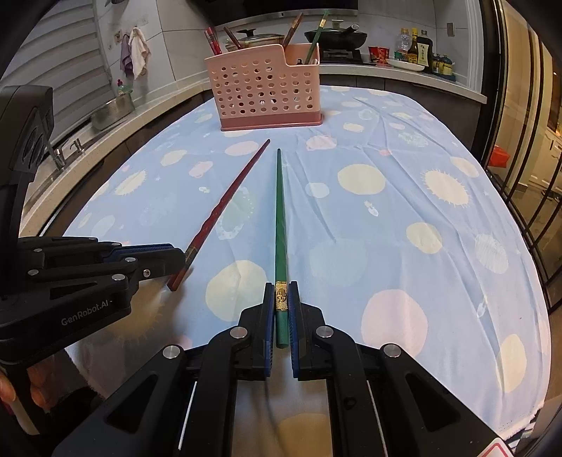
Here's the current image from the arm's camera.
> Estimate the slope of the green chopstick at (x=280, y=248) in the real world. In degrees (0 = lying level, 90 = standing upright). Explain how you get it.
Ends: lower (x=282, y=348); upper (x=279, y=148)
Axis, upper to lower (right, down, forward): [0.01, 0.67, -0.74]
Up: [-0.12, -0.68, -0.73]
Result: 5°.
